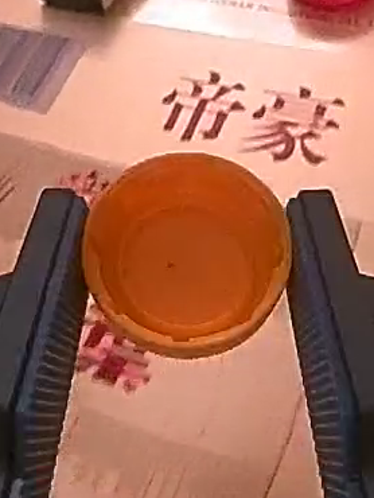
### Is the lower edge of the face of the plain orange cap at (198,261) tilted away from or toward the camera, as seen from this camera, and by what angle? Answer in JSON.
{"direction": "toward", "degrees": 1}

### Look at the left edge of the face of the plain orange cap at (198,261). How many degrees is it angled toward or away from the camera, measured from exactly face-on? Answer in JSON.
{"direction": "away", "degrees": 3}

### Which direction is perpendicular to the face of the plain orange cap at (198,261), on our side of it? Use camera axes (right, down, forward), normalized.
[-0.07, -0.04, -1.00]

